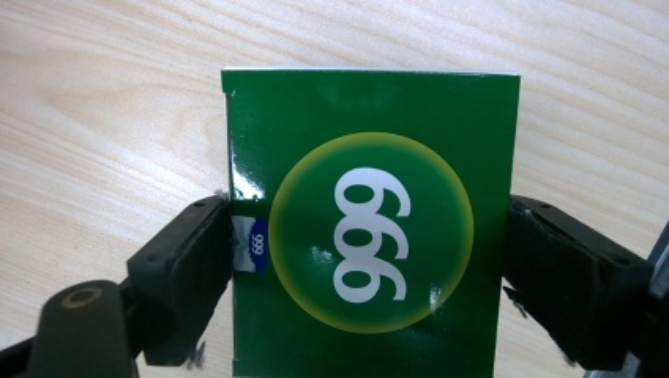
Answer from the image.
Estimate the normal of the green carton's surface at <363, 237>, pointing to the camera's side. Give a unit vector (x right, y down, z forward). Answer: x=-0.02, y=0.16, z=-0.99
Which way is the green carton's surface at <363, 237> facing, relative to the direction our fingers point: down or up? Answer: up
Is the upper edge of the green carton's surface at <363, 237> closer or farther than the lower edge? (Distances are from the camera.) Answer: closer
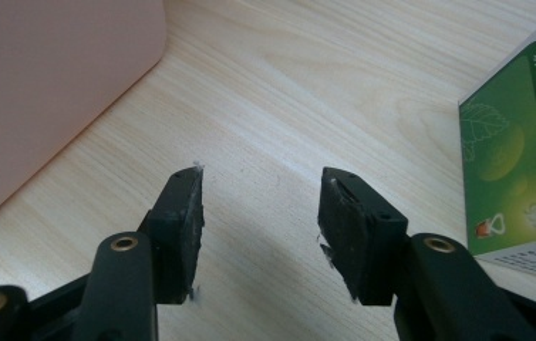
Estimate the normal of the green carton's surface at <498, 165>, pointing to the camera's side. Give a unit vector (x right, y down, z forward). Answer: x=-0.97, y=-0.25, z=-0.03
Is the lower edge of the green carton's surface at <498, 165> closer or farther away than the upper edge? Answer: closer
